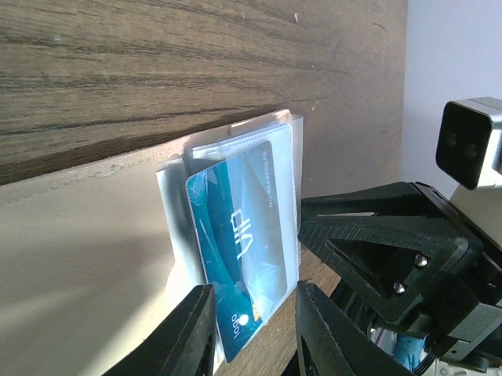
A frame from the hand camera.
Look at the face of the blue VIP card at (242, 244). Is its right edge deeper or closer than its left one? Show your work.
Normal (right, down, forward): [0.81, 0.09, -0.58]
Result: deeper
